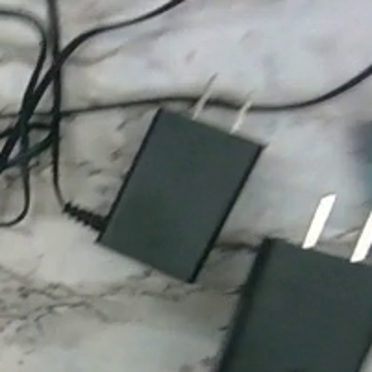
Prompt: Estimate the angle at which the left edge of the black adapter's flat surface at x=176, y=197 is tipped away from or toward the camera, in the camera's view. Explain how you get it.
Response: Normal (right, down, forward): [0.00, -0.06, -1.00]
Result: 0°

